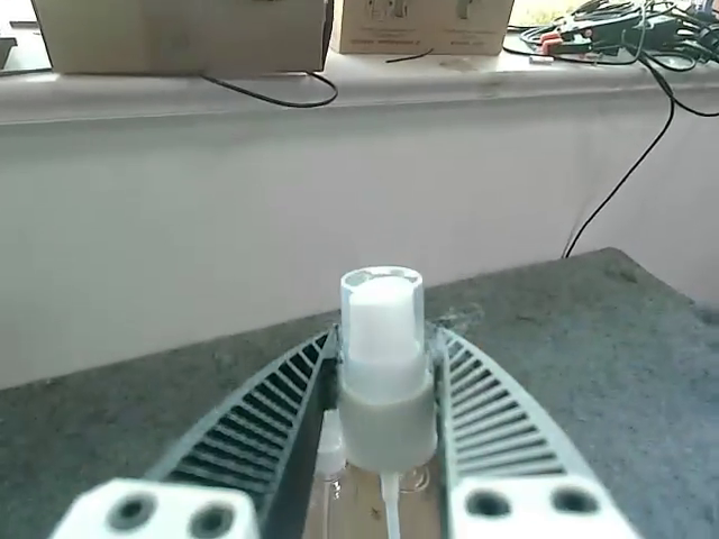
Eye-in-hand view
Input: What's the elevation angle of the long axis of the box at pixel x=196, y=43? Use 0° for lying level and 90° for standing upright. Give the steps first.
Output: Ends: left x=41, y=44; right x=331, y=44
Axis, right to left (right, down, forward): (-0.97, 0.10, -0.22)
Up: (0.08, -0.84, -0.54)
Result: 2 degrees
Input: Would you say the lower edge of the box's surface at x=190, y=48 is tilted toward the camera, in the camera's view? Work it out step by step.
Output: Normal (right, down, forward): (0.23, 0.67, -0.71)
Result: No
